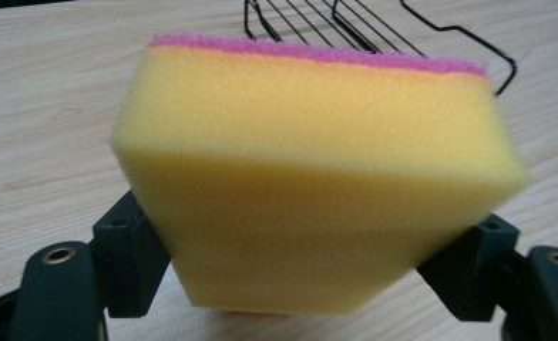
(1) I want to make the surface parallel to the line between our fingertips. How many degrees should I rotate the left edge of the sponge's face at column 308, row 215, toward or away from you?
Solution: turn it 3 deg toward me
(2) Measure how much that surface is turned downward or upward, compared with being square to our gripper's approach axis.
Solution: 36 deg down
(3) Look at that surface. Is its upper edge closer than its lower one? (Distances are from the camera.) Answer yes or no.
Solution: yes
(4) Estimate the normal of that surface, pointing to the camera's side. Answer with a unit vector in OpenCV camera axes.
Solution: x=-0.01, y=0.80, z=-0.60
